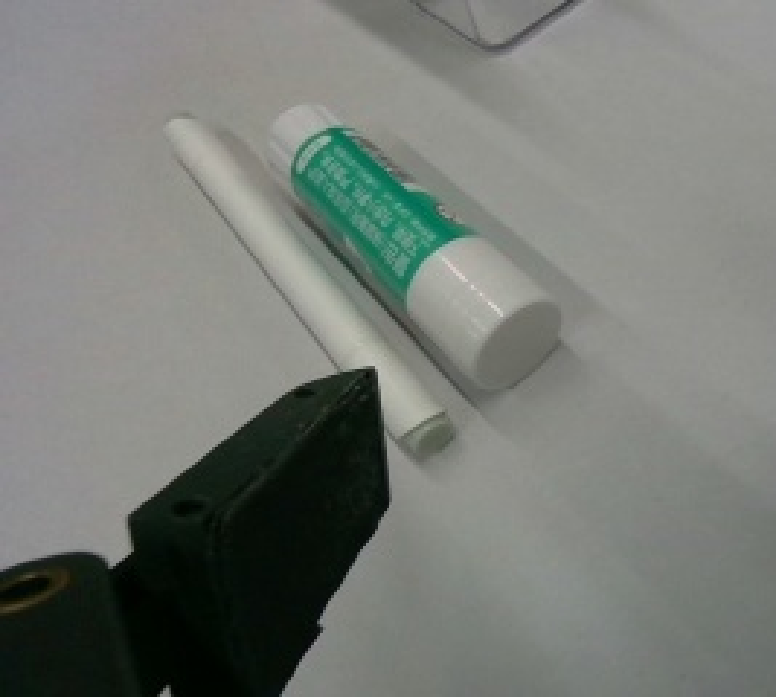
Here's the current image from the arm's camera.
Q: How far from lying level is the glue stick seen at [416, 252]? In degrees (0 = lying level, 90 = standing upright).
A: 2 degrees
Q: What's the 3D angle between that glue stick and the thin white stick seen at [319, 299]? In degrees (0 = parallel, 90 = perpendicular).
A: 3 degrees
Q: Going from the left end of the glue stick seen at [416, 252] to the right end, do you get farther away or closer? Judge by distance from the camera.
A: Closer
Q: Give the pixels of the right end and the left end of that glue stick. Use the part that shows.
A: [533, 366] and [279, 118]
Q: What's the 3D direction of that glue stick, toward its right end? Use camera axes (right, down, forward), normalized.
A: (0.53, 0.62, -0.58)
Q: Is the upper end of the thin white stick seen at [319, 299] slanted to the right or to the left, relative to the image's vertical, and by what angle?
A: Left by 40 degrees
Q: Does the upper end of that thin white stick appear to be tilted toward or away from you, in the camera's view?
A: Away
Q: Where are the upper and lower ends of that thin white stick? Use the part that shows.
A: [172, 120] and [441, 446]
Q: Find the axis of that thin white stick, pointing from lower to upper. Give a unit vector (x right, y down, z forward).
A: (-0.50, -0.61, 0.62)
